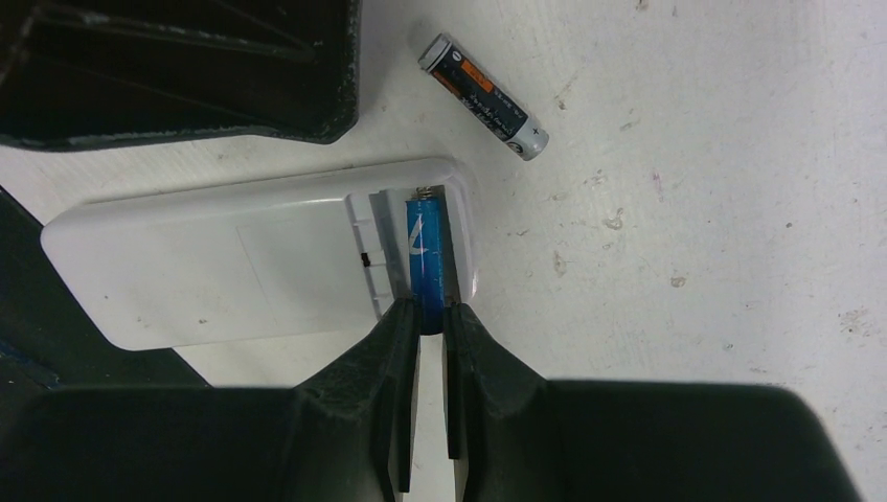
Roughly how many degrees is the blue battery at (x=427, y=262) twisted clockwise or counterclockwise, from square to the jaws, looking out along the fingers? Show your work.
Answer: Ends: upper (x=421, y=190); lower (x=433, y=334)
Axis, lower to upper (right, down, forward): [-0.07, -0.97, -0.23]
Fingers: [-0.01, -0.77, 0.64]
Result: Counterclockwise by 5 degrees.
